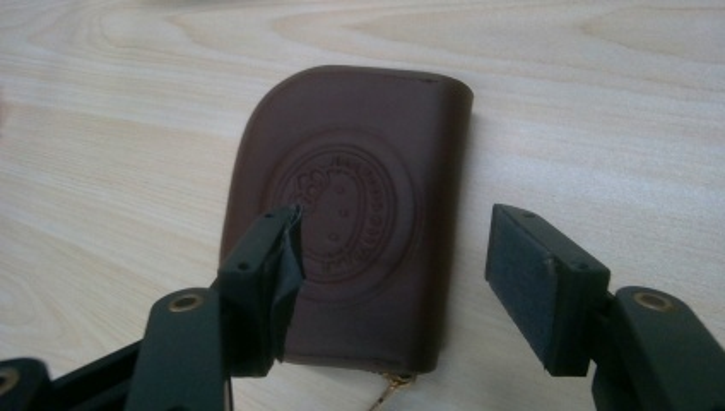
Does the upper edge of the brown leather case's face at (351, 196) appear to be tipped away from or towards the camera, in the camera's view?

Away

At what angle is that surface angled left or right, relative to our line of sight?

Left by 22°

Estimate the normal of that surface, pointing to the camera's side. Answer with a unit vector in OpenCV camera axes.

(-0.34, -0.14, -0.93)

